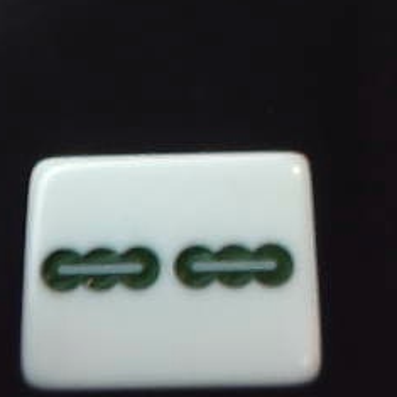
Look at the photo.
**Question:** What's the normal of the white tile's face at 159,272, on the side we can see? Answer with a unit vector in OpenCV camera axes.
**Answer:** x=-0.05, y=0.03, z=-1.00

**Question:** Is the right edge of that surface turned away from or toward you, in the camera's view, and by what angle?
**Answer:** 5 degrees toward

